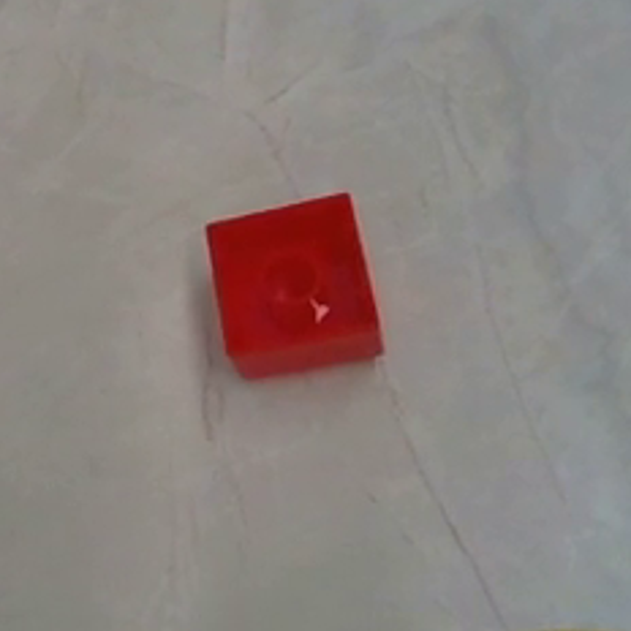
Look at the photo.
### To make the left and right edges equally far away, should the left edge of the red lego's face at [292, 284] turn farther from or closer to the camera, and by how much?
Turn it 7 degrees closer to the camera

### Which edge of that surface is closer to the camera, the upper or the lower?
Lower

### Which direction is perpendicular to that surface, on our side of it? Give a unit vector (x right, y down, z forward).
x=-0.09, y=-0.29, z=-0.95

